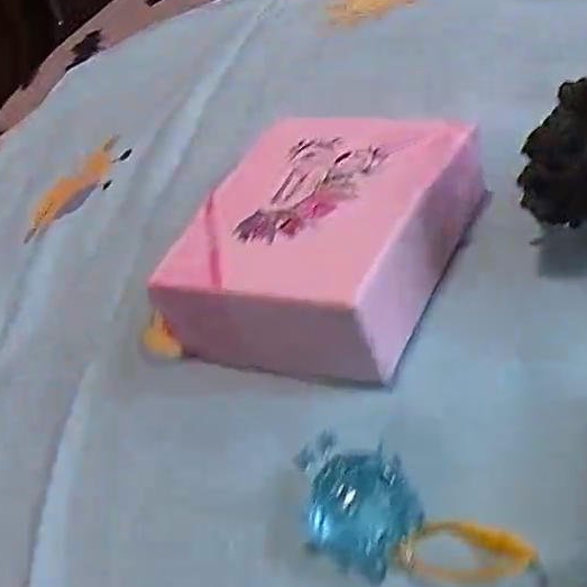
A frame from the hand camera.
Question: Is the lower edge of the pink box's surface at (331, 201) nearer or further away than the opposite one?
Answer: Nearer

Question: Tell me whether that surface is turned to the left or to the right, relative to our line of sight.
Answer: To the left

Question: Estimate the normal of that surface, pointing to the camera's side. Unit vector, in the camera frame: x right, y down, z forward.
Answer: x=-0.37, y=-0.70, z=-0.61

